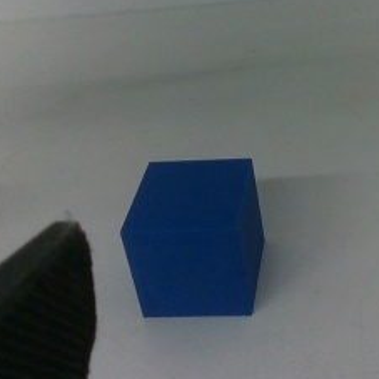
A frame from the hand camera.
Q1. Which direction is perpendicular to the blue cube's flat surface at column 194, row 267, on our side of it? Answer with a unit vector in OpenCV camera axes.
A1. (-0.12, 0.64, -0.75)

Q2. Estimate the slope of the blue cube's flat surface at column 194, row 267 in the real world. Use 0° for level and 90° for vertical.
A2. 87 degrees

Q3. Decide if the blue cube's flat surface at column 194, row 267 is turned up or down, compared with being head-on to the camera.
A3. down

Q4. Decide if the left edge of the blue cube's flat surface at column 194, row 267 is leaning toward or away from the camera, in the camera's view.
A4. away

